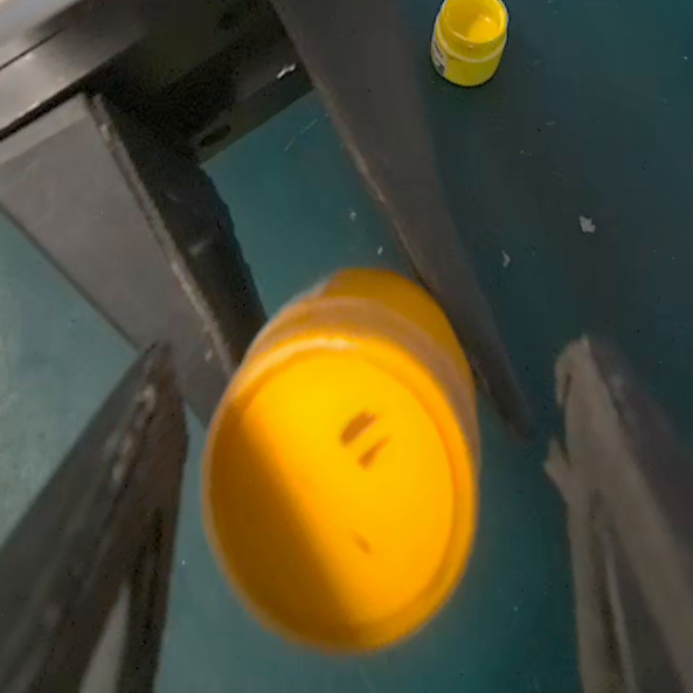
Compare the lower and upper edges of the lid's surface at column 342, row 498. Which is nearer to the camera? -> Upper
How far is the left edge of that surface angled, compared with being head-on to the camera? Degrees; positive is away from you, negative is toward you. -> 2
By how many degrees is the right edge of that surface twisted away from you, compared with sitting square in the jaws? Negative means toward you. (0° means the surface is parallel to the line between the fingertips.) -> -1
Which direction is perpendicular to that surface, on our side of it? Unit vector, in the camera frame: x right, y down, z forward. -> (-0.03, 0.25, -0.97)
